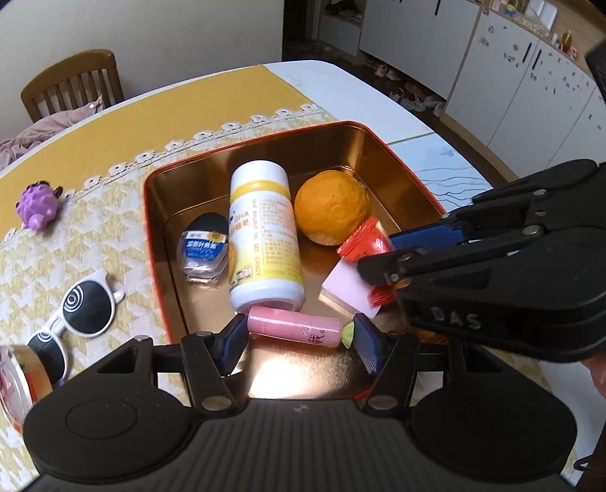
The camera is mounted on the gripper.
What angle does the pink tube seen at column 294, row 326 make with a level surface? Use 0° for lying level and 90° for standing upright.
3°.
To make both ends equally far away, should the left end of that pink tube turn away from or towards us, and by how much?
Turn it towards us by 2°.
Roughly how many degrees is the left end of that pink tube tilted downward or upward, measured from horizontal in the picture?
Up by 10°.
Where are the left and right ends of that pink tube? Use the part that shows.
column 247, row 317 and column 342, row 334
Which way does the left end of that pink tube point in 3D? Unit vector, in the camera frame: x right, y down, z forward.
x=-0.98, y=-0.16, z=0.06
